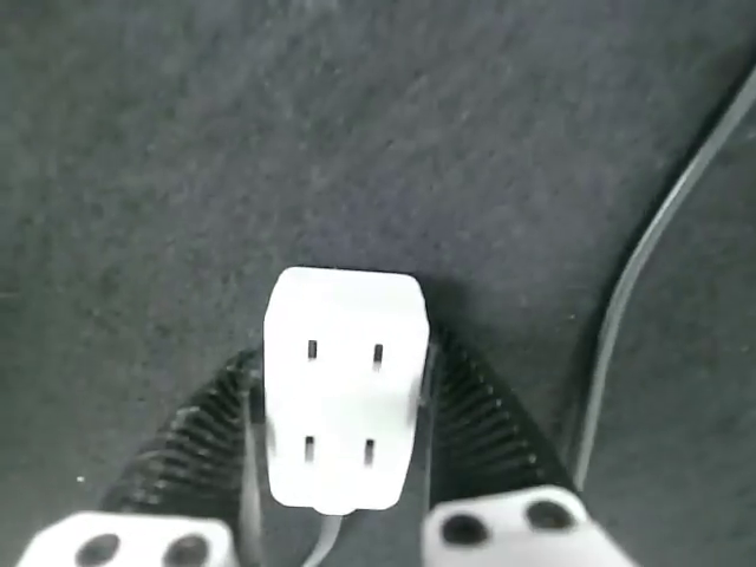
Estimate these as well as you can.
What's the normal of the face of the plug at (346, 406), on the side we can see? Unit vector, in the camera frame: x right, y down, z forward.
(-0.01, 0.49, -0.87)
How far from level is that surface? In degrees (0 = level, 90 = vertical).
2 deg
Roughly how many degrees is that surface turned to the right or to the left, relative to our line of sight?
5 deg left
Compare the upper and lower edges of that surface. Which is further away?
lower
